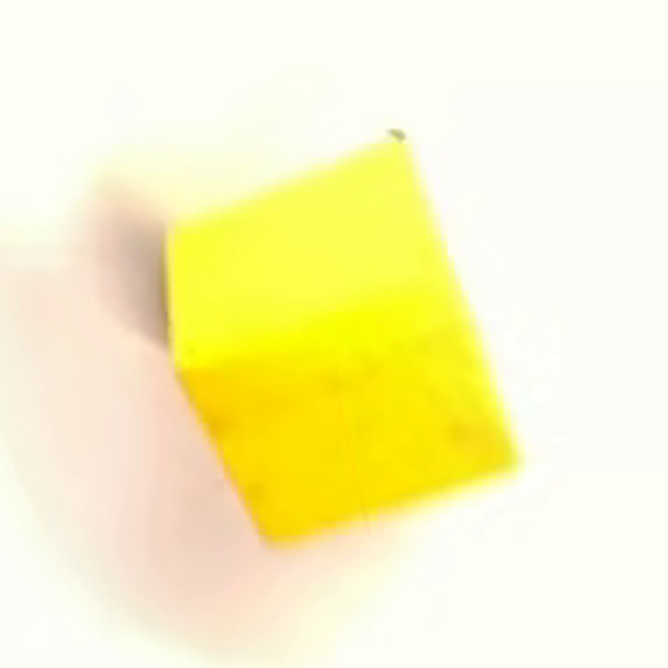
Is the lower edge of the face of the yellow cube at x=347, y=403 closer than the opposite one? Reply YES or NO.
NO

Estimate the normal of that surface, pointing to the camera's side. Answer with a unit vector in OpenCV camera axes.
[0.17, 0.53, -0.83]

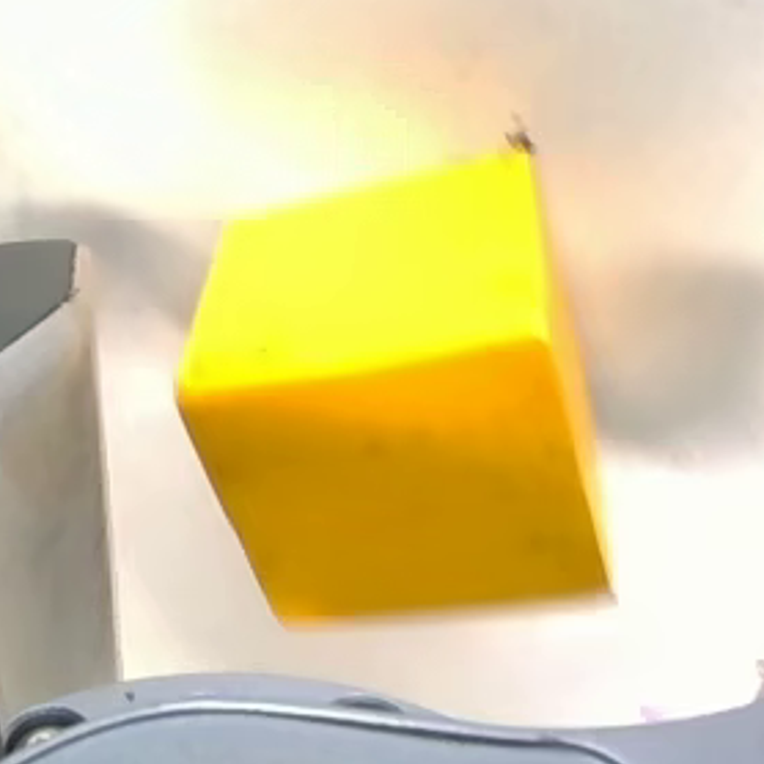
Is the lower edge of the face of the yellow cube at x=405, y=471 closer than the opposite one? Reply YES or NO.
NO

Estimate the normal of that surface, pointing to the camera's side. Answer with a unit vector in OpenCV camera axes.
[-0.05, 0.58, -0.82]

